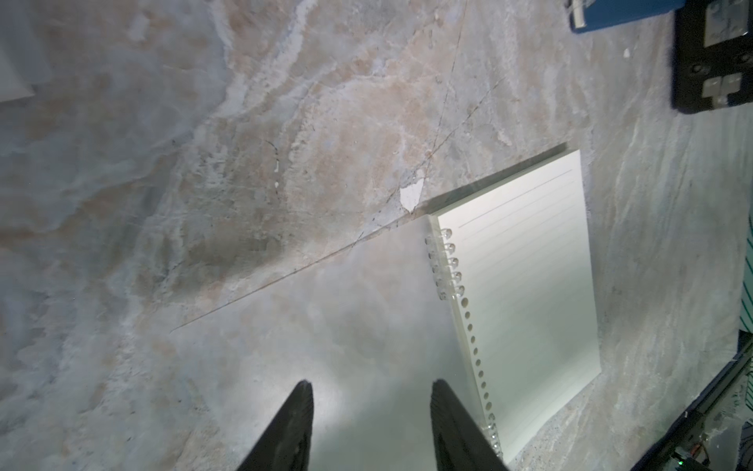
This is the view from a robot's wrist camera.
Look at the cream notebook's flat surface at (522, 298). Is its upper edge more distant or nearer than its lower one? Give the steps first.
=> Normal (right, down, forward): x=0.39, y=0.14, z=-0.91
Result: nearer
